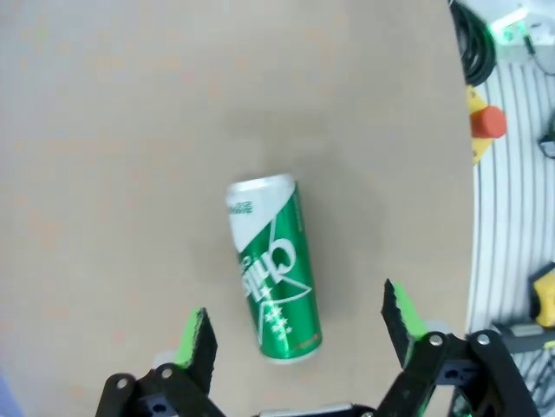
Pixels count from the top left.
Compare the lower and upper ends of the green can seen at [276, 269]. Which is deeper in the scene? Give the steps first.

Ends: upper [260, 178]; lower [293, 360]
Axis, lower to upper (right, down, forward): (-0.17, -0.98, -0.08)
Result: lower

